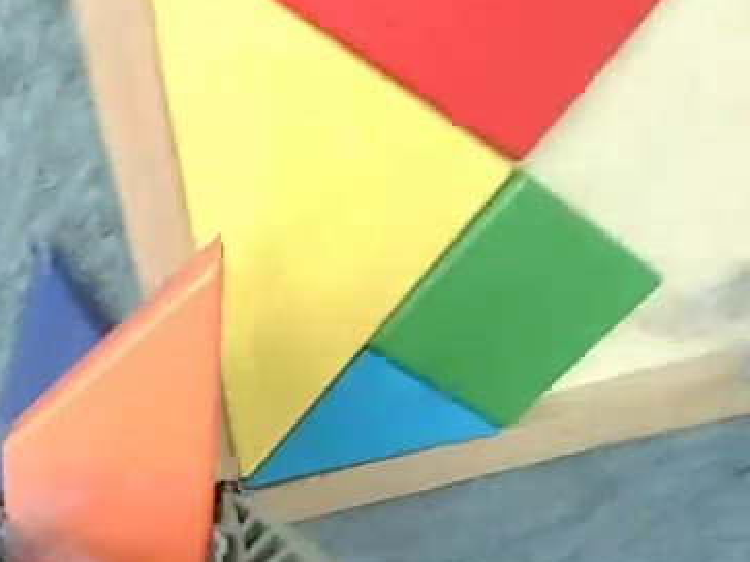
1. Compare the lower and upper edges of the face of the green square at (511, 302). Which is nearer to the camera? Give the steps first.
Normal (right, down, forward): (0.30, 0.43, -0.85)
Result: Upper.
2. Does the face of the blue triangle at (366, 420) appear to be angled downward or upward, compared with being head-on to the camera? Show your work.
Normal (right, down, forward): (0.31, 0.46, -0.83)
Result: Down.
